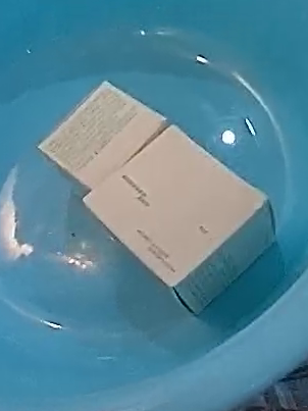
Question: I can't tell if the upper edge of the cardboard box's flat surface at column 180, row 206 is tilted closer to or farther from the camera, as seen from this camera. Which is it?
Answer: farther

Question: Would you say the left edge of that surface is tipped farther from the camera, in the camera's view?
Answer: yes

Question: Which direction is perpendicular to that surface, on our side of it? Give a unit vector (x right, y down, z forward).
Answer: x=-0.22, y=-0.38, z=-0.90

